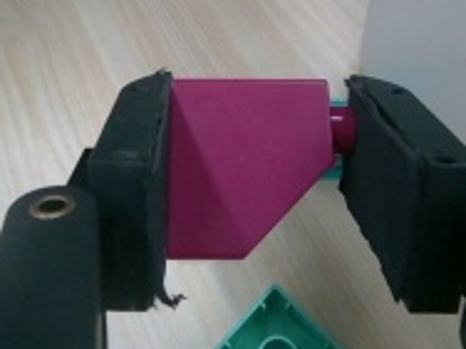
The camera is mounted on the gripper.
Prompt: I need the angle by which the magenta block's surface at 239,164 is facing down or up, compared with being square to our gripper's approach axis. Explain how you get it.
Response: Normal (right, down, forward): (0.03, -0.01, -1.00)
Fingers: (-0.04, -0.47, 0.88)
Result: 28° up

